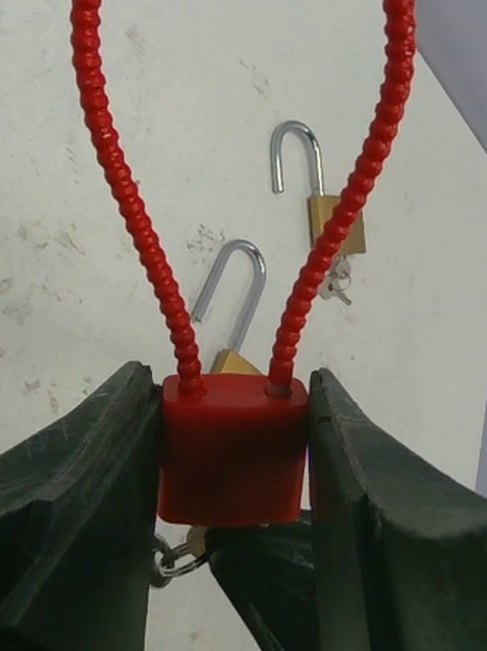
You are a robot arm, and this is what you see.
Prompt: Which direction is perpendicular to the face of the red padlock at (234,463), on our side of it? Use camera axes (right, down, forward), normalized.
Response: x=0.16, y=0.36, z=-0.92

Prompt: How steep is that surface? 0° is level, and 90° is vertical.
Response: 43 degrees

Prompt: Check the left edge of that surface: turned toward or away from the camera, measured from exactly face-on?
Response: toward the camera

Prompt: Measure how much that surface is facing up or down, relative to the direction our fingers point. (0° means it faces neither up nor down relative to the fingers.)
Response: up by 31 degrees

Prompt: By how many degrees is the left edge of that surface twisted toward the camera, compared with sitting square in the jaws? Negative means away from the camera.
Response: 11

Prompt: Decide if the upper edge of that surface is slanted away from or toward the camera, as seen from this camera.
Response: toward the camera

